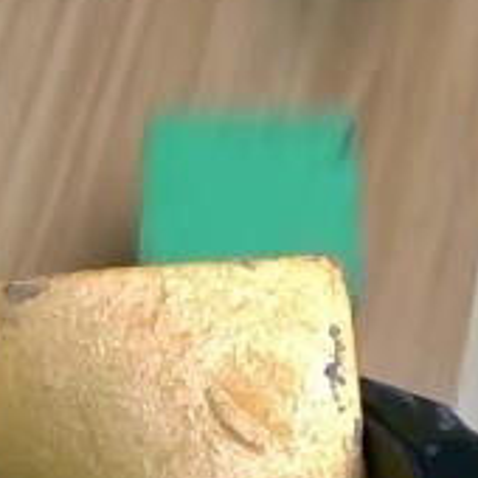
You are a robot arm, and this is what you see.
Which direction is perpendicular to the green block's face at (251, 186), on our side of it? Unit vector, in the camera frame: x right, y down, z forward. [0.07, -0.45, -0.89]
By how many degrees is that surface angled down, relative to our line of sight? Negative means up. -29
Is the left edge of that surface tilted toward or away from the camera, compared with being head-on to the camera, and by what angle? 5° toward.
